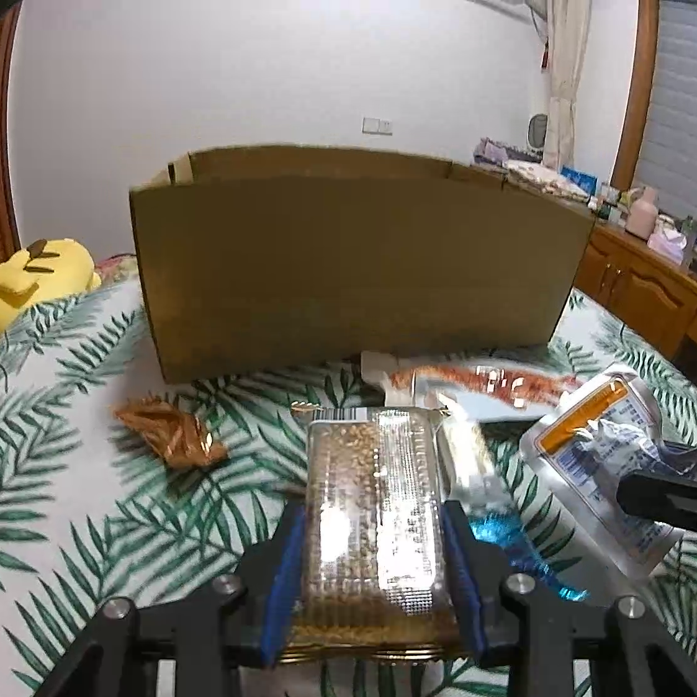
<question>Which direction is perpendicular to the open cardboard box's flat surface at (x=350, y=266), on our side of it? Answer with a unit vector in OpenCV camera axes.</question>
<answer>[0.28, 0.58, -0.76]</answer>
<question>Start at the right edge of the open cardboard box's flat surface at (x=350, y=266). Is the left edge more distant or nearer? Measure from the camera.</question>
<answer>Nearer.</answer>
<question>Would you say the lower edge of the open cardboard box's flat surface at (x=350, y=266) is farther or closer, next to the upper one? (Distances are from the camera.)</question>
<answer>Farther.</answer>
